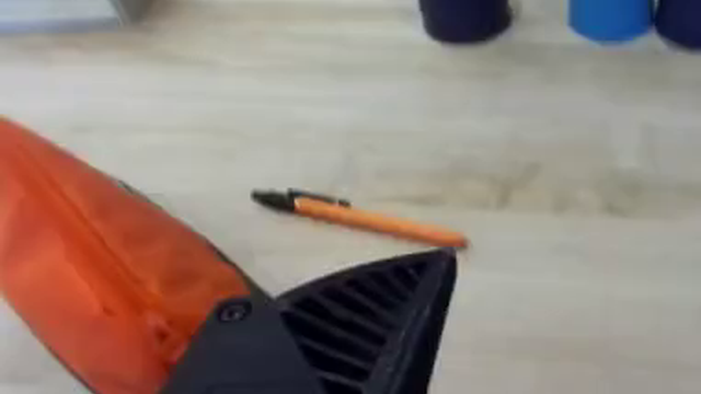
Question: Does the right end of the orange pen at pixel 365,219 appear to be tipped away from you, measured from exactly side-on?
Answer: nope

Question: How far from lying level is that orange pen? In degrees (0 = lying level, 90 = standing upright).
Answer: 1 degree

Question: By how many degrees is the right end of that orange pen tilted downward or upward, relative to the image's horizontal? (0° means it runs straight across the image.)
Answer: 13 degrees downward

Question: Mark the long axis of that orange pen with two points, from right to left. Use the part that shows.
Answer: 467,243 and 252,192

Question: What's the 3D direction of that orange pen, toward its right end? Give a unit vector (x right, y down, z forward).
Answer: (0.85, 0.21, -0.48)

